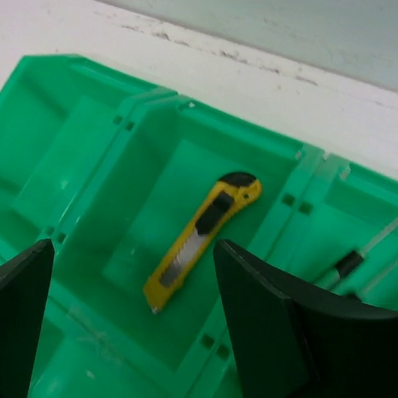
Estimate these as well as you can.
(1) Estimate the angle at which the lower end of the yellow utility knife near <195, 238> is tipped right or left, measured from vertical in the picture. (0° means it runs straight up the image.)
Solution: 36 degrees left
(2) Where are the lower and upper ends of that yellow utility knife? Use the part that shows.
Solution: <145, 306> and <245, 170>
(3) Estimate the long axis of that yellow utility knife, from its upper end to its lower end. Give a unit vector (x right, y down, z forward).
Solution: (-0.58, 0.81, -0.09)
